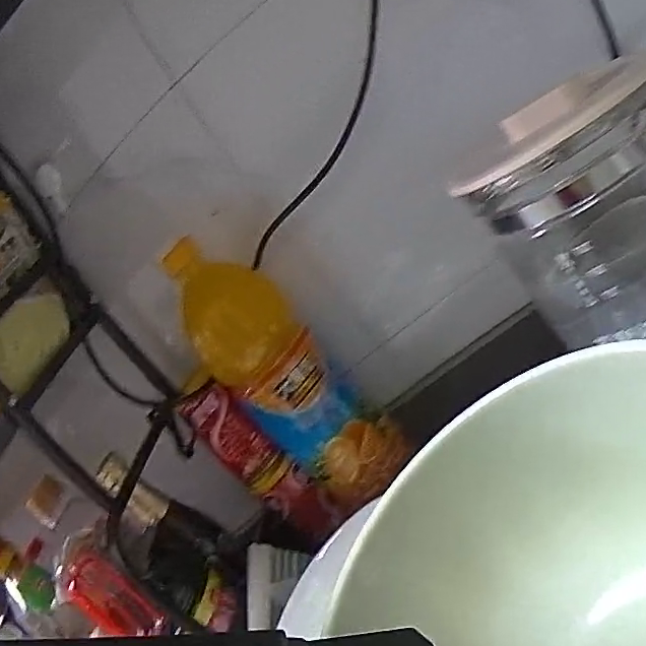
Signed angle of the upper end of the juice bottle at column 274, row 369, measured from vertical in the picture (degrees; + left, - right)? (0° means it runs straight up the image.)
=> 39
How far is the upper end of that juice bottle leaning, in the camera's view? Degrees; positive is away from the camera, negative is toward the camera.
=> -7
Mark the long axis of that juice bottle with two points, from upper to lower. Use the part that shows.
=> column 179, row 240 and column 381, row 491
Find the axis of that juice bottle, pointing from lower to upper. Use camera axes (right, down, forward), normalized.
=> (-0.64, -0.76, -0.11)
